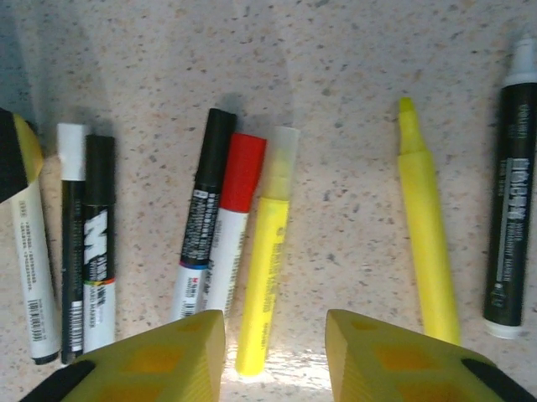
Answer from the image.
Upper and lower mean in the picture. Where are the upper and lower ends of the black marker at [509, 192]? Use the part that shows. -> [517, 38] and [502, 338]
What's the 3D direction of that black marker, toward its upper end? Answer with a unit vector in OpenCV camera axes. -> (0.01, -1.00, -0.04)
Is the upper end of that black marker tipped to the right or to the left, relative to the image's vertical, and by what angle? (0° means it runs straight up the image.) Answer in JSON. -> {"direction": "right", "degrees": 3}
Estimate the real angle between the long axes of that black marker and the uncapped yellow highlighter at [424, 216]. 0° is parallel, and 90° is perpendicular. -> 11°
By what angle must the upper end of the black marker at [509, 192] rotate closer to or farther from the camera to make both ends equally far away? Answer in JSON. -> {"turn": "none", "degrees": 0}
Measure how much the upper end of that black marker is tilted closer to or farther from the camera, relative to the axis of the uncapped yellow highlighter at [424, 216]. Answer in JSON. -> {"direction": "farther", "degrees": 5}
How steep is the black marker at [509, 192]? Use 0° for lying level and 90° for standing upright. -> 2°
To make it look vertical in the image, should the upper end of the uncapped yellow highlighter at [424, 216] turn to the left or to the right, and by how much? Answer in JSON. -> {"turn": "right", "degrees": 9}
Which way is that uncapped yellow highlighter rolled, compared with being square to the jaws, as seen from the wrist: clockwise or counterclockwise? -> CCW
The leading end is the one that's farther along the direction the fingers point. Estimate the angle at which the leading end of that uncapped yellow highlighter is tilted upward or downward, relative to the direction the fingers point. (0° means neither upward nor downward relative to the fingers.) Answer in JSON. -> {"direction": "up", "degrees": 66}
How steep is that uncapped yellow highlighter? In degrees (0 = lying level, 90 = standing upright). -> 1°
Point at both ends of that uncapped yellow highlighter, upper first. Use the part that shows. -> [405, 97] and [443, 344]
